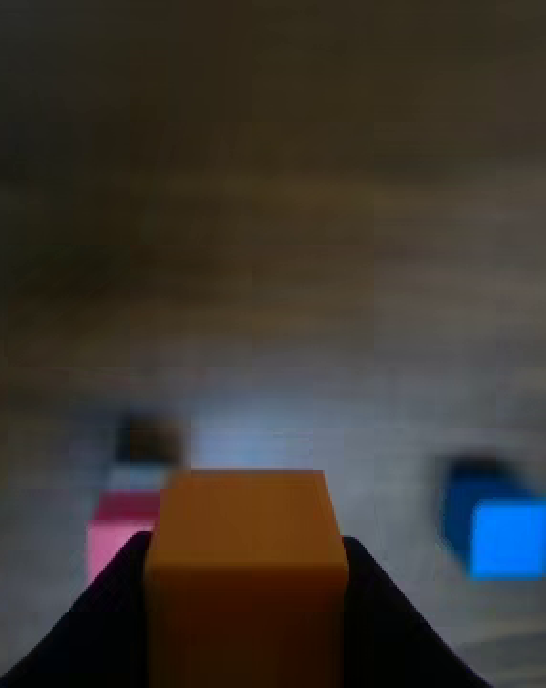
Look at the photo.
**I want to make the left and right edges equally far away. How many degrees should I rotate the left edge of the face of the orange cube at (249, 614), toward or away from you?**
0°

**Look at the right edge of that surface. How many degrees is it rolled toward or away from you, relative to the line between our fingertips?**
Away from me by 3°

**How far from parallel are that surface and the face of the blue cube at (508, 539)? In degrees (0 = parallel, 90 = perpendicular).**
2°

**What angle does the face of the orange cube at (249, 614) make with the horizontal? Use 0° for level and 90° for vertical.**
4°

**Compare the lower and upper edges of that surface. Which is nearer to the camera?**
The upper edge

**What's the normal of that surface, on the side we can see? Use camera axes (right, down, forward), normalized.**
x=0.04, y=0.11, z=-0.99

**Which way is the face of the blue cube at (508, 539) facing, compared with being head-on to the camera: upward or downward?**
Downward

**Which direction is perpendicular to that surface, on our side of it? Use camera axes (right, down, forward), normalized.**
x=0.07, y=0.13, z=-0.99

